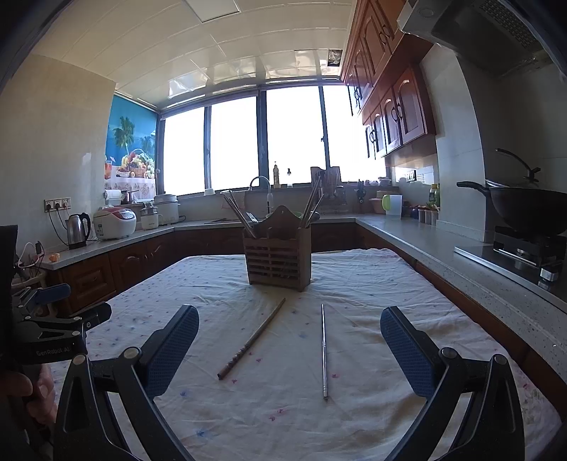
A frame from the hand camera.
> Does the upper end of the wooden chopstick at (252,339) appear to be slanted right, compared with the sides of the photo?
yes
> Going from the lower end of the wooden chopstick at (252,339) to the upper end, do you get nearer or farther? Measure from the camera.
farther
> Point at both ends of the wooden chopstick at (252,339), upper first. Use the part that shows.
(285,298) and (218,379)
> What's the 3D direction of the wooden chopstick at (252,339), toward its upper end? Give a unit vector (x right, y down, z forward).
x=0.34, y=-0.15, z=0.93
